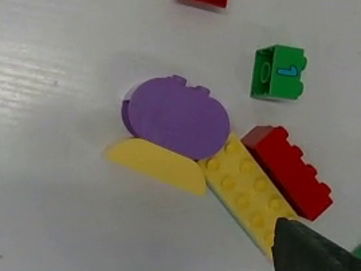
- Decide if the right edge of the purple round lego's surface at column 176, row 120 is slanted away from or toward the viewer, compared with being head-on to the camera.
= away
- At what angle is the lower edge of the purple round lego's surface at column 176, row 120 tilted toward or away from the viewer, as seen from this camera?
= away by 1 deg
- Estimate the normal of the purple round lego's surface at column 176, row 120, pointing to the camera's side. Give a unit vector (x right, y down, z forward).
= [0.26, 0.04, -0.97]
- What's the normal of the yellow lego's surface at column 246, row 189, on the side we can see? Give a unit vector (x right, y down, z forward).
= [0.21, 0.11, -0.97]
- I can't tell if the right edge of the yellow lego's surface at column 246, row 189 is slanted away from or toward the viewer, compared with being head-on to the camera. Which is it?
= away
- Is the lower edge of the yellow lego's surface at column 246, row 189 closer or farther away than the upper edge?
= farther away
